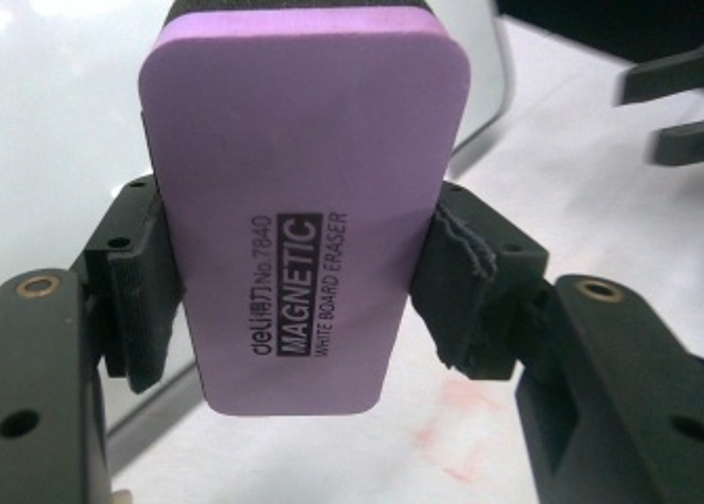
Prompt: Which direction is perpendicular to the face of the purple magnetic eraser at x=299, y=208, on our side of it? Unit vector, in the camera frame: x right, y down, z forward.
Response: x=0.13, y=0.59, z=-0.80

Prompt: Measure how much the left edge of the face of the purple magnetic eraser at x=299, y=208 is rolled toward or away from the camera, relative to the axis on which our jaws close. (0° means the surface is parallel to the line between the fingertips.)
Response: 1 degree away

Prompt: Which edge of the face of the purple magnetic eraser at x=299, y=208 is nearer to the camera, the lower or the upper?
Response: upper

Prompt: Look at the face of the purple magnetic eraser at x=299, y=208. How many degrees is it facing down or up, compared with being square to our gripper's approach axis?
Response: 19 degrees down

